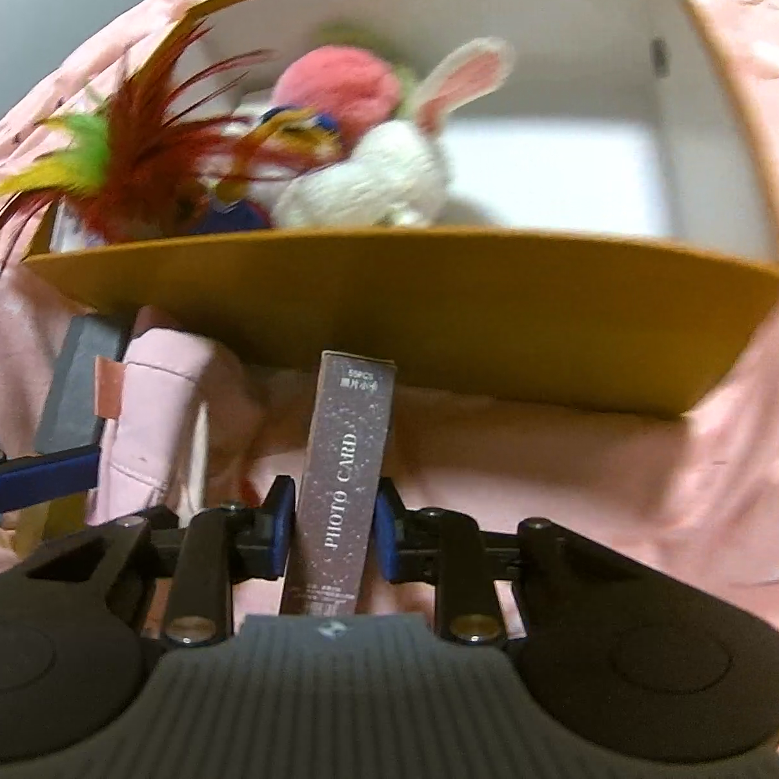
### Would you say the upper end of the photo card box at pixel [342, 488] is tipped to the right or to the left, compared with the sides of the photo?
To the right

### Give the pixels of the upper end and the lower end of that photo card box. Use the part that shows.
[361, 355] and [321, 621]

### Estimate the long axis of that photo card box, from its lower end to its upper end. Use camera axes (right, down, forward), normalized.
(0.12, -0.97, 0.23)

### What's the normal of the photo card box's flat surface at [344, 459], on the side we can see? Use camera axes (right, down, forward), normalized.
(0.11, -0.22, -0.97)

